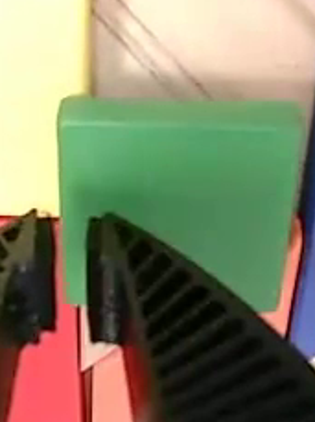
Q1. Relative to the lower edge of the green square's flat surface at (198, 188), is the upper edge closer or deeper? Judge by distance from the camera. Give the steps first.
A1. Normal (right, down, forward): [-0.01, 0.59, -0.81]
Result: Closer

